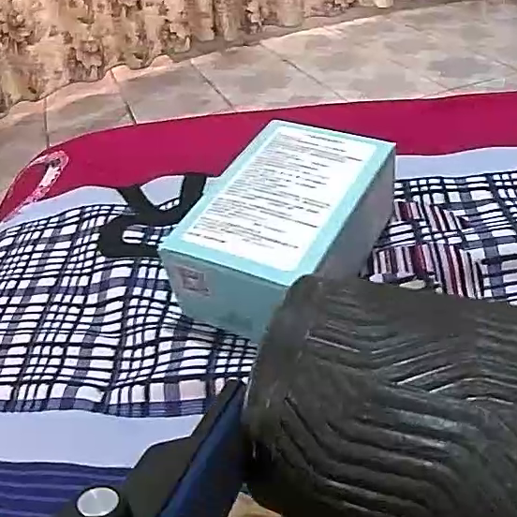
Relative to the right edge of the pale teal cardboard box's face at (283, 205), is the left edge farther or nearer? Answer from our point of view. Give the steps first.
Normal (right, down, forward): [-0.14, -0.70, -0.70]
Result: Farther
